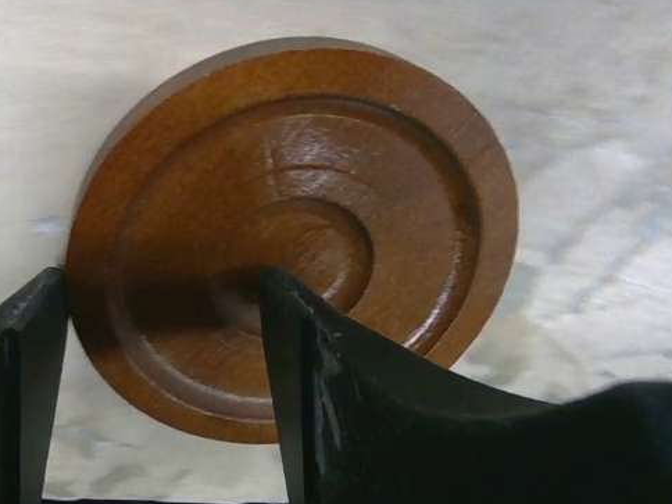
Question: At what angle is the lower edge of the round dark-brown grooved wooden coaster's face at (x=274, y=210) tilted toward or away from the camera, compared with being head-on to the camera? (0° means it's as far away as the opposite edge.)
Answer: 27 degrees away

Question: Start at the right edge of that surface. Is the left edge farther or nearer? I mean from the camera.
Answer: Nearer

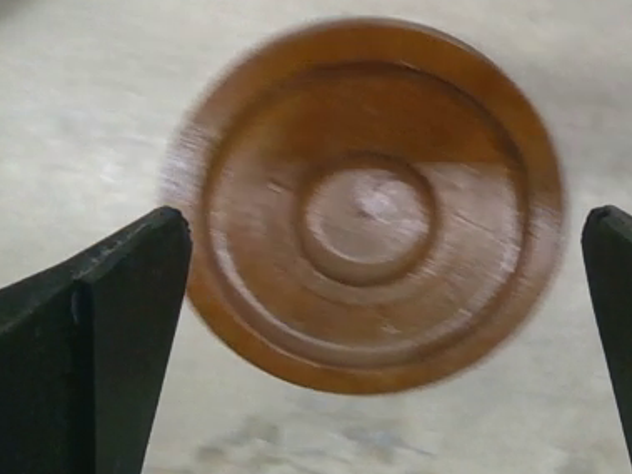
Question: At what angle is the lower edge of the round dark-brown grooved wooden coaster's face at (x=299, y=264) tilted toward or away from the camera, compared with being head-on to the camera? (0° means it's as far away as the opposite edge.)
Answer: 22 degrees away

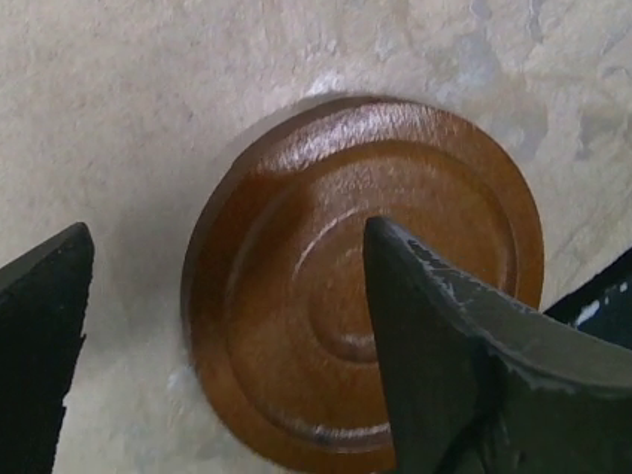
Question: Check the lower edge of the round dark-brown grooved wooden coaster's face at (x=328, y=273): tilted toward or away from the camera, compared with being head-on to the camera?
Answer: Away

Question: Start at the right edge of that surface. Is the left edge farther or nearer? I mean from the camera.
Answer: Nearer

